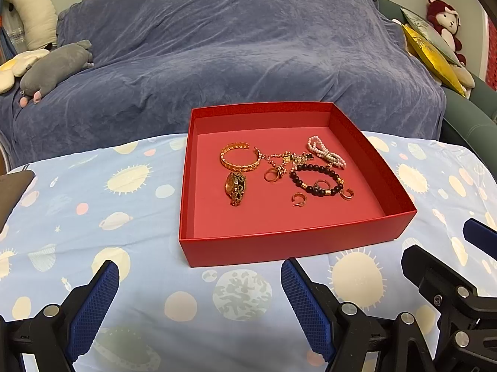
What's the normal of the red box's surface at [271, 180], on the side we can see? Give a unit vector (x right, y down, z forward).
(0.01, -0.70, -0.71)

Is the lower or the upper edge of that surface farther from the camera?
Upper

